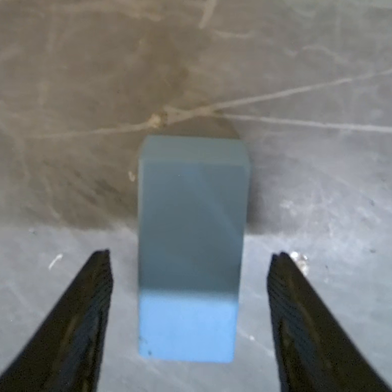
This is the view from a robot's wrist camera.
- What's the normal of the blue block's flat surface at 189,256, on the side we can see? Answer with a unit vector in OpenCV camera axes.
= (0.03, 0.47, -0.88)
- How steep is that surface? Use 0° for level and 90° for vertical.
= 4 degrees.
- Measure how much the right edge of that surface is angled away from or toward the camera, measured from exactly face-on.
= Away by 1 degree.
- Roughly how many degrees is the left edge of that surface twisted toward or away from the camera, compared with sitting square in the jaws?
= 0 degrees.
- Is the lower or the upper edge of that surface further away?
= Lower.
